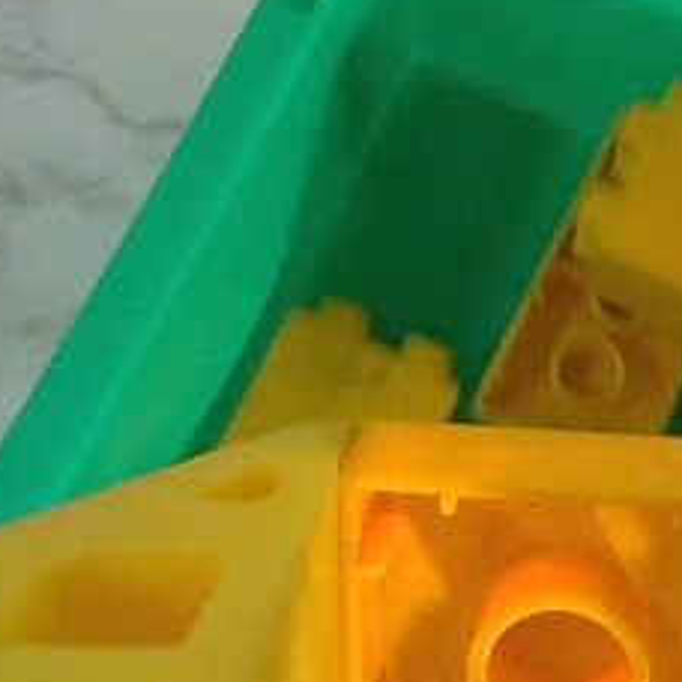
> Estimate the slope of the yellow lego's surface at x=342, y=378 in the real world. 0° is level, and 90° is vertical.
1 deg
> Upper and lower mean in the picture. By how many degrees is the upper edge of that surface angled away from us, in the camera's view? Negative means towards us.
6
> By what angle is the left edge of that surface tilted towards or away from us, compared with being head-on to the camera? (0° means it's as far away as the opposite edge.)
4 deg away
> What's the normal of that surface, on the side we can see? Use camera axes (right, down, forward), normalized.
(-0.08, -0.14, -0.99)
